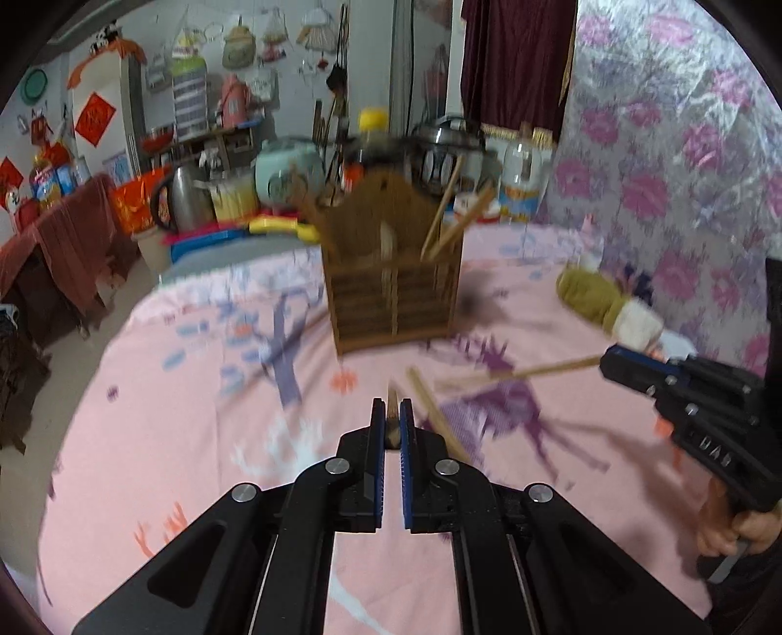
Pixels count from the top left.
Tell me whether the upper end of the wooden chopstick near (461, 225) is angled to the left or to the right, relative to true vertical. right
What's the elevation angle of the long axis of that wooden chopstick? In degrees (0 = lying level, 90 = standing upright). 55°
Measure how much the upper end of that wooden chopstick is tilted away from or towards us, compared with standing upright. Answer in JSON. {"direction": "towards", "degrees": 8}
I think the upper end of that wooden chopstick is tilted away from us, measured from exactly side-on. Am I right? no
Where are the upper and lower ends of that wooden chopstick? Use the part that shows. (496, 190) and (426, 261)
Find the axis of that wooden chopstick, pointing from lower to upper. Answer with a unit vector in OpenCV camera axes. (0.53, -0.51, -0.68)
